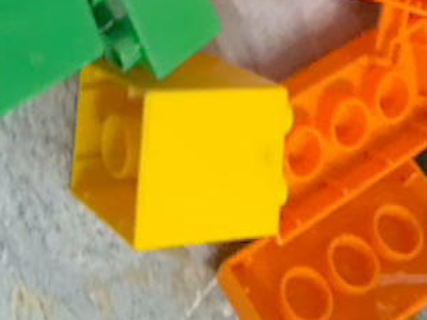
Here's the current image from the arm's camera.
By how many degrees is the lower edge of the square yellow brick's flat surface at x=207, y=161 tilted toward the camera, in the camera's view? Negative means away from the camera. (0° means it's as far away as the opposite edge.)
-22
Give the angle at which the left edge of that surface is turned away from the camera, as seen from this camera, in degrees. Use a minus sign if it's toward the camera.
-35
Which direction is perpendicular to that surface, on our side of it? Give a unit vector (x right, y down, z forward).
(0.55, 0.31, -0.77)
